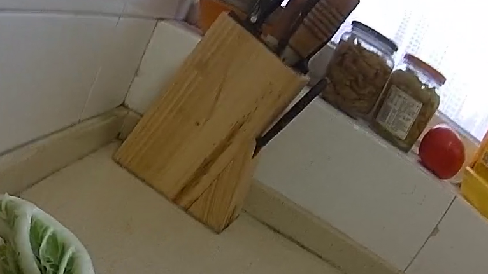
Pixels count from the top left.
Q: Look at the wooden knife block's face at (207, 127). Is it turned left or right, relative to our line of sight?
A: Left
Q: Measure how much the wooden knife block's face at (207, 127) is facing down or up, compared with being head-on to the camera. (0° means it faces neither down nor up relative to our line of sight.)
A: 7° down
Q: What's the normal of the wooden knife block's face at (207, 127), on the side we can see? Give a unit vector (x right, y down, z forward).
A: [-0.27, 0.13, -0.95]
